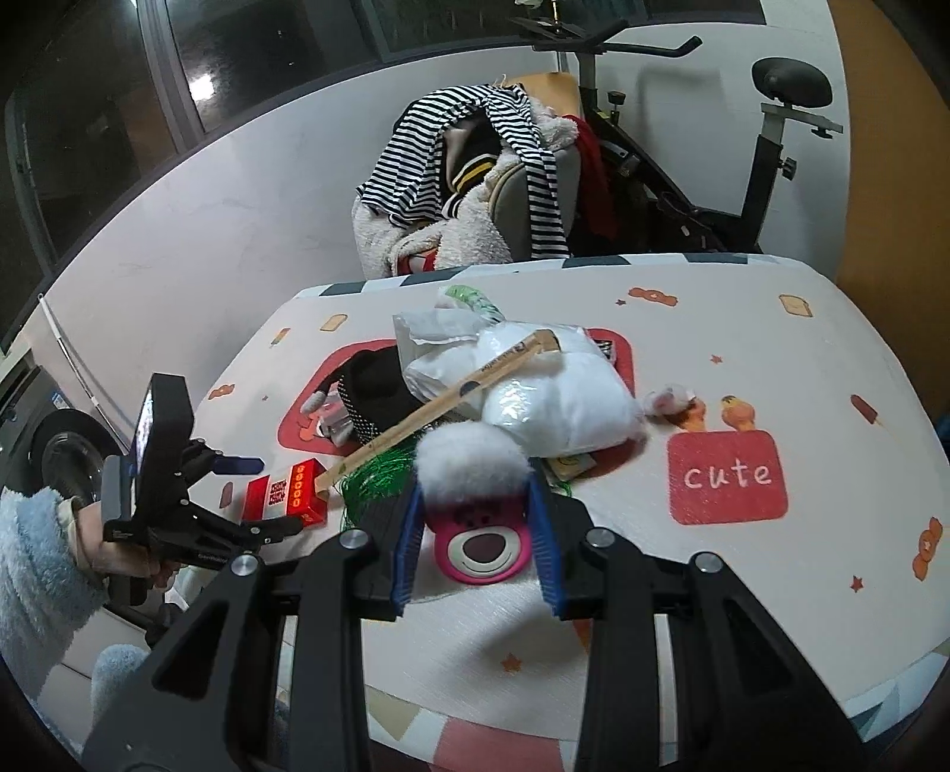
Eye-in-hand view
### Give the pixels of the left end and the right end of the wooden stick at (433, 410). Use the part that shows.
(313, 487) and (552, 332)

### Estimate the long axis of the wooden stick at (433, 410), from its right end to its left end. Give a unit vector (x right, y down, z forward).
(-0.82, 0.53, 0.23)

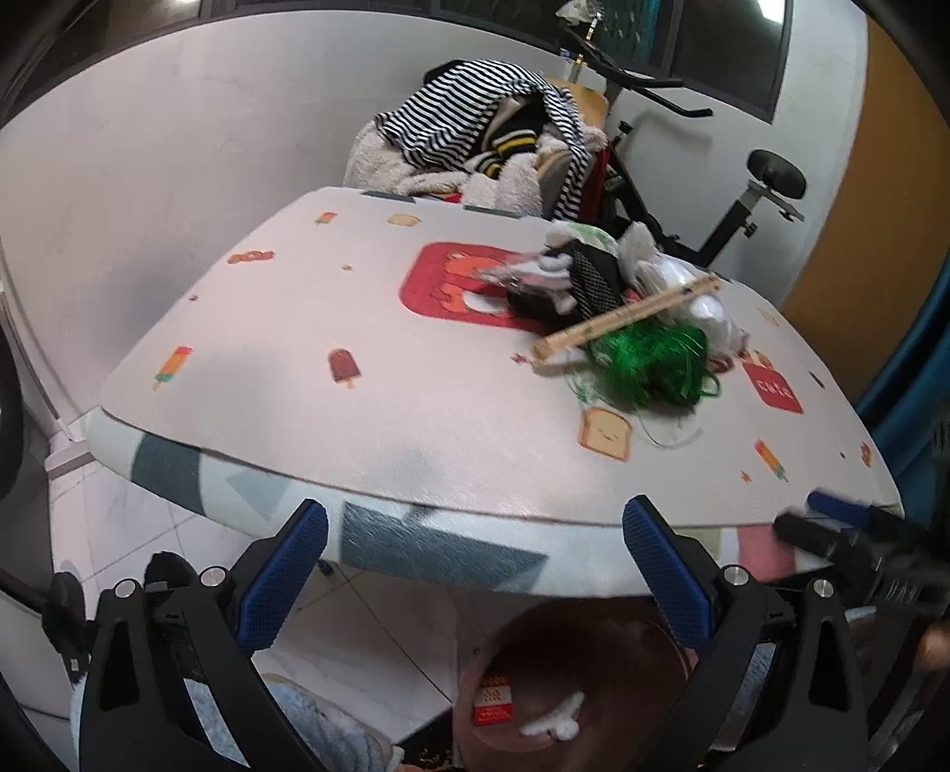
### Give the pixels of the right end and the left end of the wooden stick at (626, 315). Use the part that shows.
(720, 280) and (532, 352)

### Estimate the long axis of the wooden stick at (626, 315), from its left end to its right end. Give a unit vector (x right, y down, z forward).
(0.92, -0.37, 0.13)

